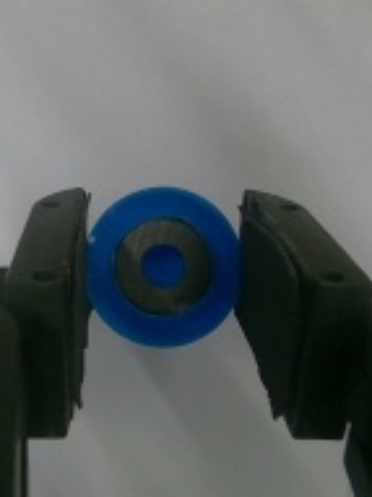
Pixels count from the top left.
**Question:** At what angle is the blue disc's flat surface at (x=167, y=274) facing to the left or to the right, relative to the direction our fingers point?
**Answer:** 3 degrees to the right

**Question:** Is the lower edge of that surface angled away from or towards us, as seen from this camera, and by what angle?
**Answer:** 1 degree towards us

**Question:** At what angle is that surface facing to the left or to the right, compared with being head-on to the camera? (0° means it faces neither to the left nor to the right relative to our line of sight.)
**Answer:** 8 degrees to the right

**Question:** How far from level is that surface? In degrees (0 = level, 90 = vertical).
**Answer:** 6 degrees

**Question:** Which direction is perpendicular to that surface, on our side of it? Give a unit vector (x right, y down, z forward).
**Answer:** (0.17, -0.06, -0.98)

